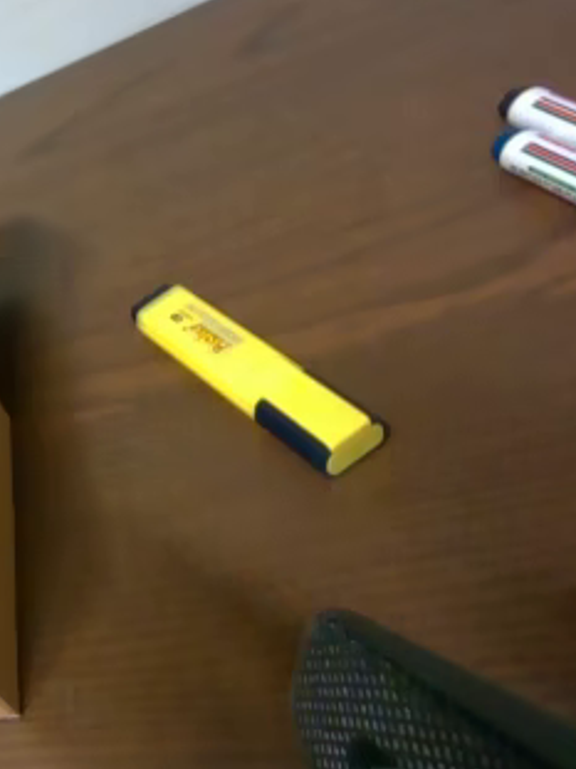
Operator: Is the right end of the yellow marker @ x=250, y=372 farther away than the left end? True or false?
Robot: False.
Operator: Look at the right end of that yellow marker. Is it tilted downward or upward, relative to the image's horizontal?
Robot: Down.
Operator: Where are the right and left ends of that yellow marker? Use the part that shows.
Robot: x=365, y=459 and x=145, y=294
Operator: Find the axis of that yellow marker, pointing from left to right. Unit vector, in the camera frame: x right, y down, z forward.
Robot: x=0.62, y=0.49, z=-0.62
